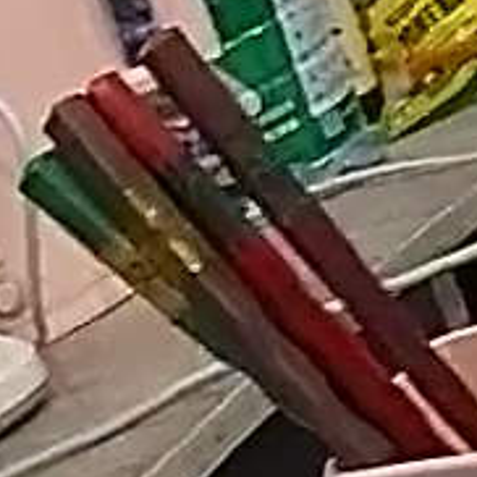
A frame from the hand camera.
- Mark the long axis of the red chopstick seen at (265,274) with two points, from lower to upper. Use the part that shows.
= (442,467) and (95,80)
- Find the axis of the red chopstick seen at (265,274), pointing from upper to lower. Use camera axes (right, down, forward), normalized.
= (0.68, 0.73, 0.08)
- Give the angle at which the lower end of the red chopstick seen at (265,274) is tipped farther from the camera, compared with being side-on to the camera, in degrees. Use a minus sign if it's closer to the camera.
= 6
